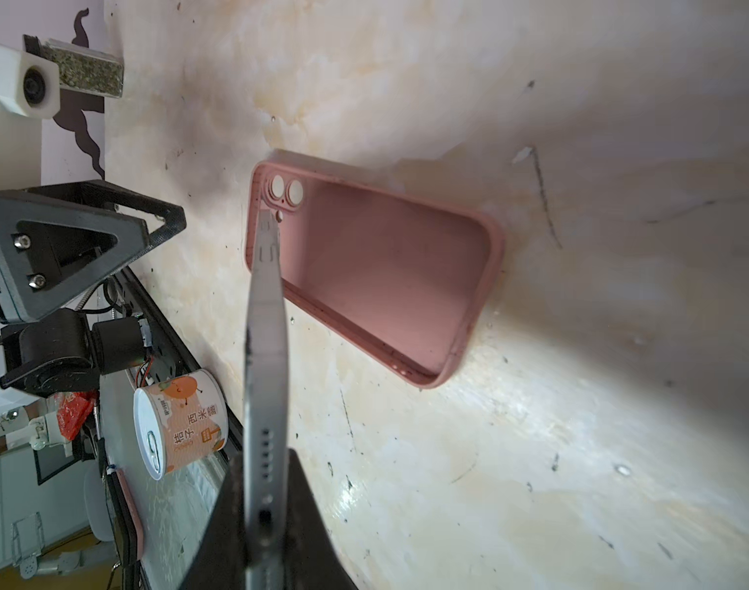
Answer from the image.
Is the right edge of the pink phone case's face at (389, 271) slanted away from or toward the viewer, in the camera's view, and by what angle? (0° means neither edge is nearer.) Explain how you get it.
Normal (right, down, forward): [-0.56, 0.14, -0.82]
Result: 32 deg toward.
